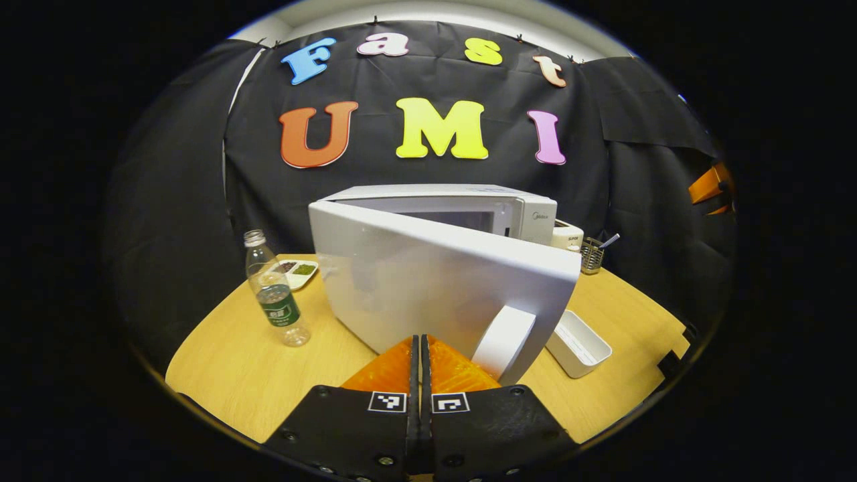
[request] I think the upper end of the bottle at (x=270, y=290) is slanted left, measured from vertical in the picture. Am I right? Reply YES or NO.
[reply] YES
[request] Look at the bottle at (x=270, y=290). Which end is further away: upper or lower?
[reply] Lower
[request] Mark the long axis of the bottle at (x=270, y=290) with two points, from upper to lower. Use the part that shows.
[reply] (x=251, y=230) and (x=300, y=346)
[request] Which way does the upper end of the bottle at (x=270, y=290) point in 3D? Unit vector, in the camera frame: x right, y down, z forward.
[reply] (-0.10, -0.96, -0.25)
